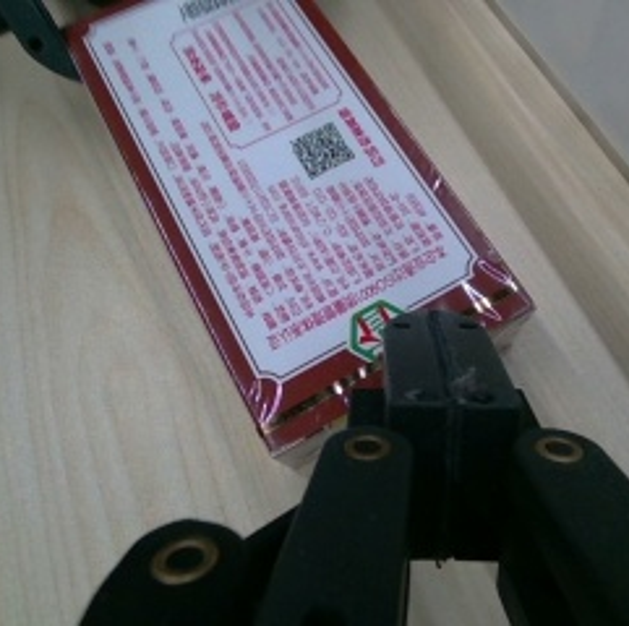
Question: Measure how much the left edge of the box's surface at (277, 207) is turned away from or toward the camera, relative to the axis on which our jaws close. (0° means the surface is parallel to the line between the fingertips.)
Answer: Away by 3 degrees

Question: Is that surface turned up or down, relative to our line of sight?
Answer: Up

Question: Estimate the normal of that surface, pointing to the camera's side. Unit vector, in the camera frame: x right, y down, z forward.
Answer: x=-0.14, y=-0.38, z=-0.91

